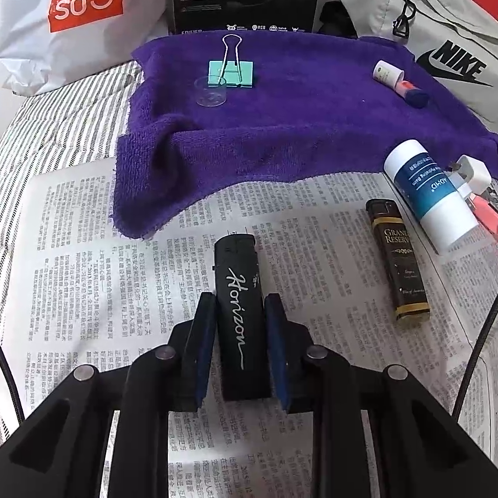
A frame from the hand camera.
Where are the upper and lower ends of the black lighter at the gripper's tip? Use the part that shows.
(234, 234) and (247, 399)
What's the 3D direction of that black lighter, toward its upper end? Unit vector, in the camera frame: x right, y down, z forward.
[-0.09, -0.87, 0.48]
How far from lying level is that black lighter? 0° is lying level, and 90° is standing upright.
0°.
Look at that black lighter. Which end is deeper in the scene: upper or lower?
Upper.
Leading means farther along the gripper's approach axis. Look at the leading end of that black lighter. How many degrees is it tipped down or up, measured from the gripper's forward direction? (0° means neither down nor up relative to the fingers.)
Up by 42°.
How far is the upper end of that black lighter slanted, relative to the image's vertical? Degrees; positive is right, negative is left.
-5
